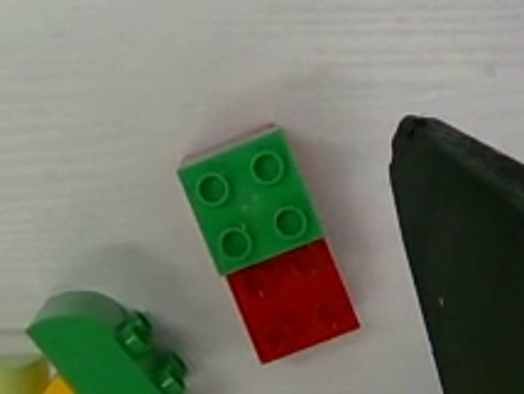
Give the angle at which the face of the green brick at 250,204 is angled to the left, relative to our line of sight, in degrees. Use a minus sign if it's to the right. -3
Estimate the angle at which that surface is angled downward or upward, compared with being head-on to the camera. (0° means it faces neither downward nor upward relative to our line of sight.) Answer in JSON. {"direction": "down", "degrees": 7}
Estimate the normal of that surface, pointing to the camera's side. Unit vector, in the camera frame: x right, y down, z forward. [0.06, 0.12, -0.99]
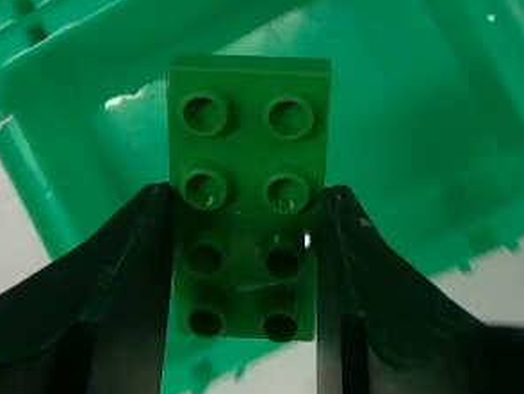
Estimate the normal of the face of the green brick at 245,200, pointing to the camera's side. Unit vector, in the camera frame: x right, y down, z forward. [-0.04, 0.43, -0.90]
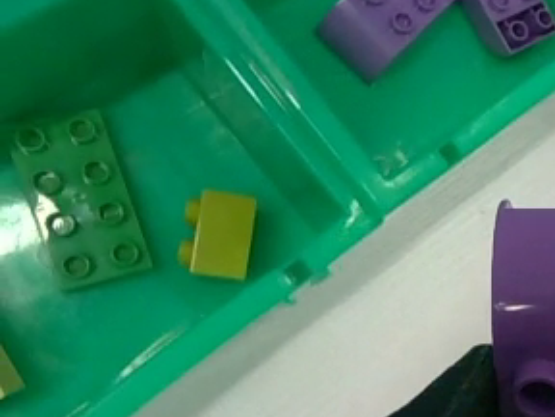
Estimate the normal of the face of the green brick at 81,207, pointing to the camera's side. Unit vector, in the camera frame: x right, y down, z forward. [0.10, -0.14, -0.99]
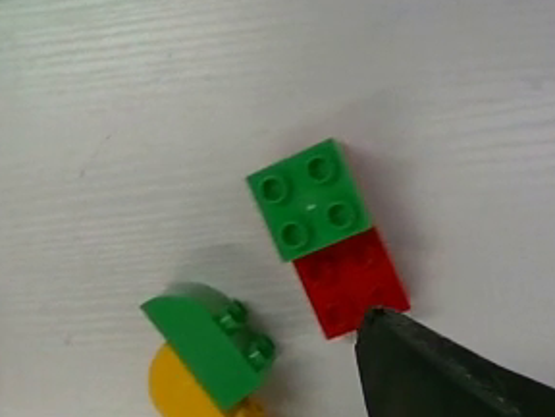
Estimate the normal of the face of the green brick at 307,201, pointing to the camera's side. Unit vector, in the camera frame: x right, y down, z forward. [-0.12, 0.04, -0.99]
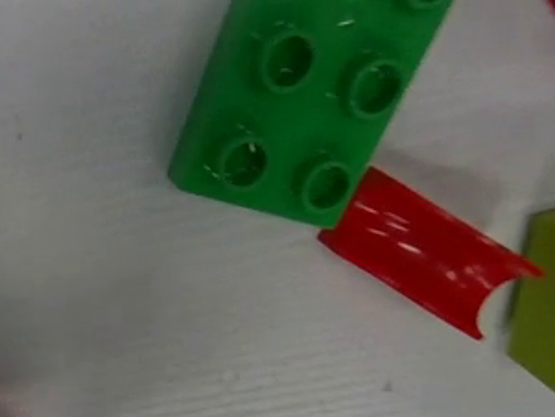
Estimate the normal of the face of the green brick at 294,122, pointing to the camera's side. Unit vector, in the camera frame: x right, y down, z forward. [0.38, 0.30, -0.88]
